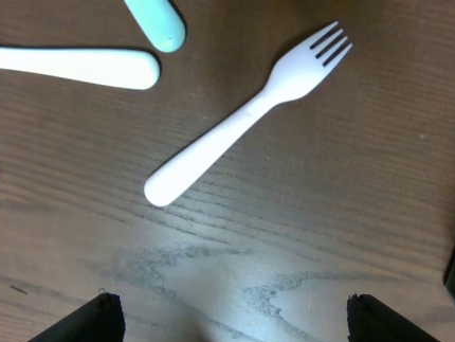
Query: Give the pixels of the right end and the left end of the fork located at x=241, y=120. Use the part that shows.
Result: x=345, y=33 and x=147, y=199
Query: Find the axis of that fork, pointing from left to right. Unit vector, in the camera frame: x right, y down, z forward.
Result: (0.76, -0.61, -0.22)
